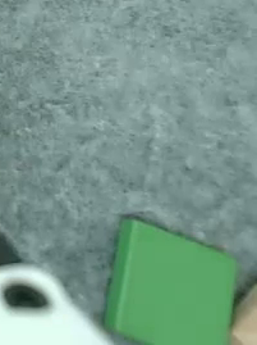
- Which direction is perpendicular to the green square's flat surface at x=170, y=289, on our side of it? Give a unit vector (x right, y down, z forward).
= [0.49, -0.20, -0.85]
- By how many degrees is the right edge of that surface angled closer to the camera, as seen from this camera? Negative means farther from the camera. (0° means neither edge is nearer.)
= -32
